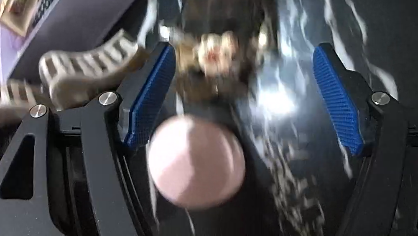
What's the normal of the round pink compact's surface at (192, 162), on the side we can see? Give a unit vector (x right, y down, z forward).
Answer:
x=-0.44, y=-0.11, z=-0.89
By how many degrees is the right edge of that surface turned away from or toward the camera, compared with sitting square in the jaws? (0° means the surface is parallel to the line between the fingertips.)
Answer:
19 deg toward
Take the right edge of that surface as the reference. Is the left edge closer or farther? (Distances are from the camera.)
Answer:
farther
